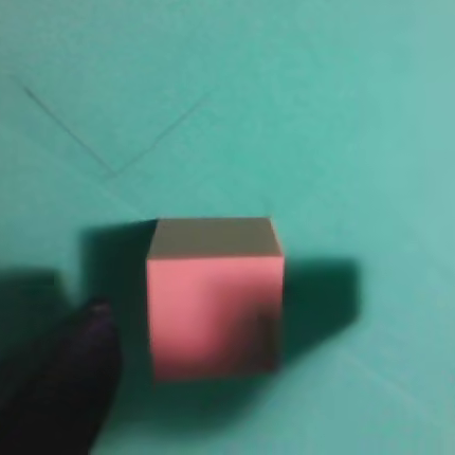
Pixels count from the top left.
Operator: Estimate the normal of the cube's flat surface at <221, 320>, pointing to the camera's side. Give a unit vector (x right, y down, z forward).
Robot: (0.03, 0.28, -0.96)
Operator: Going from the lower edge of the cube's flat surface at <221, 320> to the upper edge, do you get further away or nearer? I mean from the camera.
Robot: Nearer
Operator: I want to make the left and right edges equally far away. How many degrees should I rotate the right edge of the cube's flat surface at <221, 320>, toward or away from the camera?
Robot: Turn it 1° toward the camera
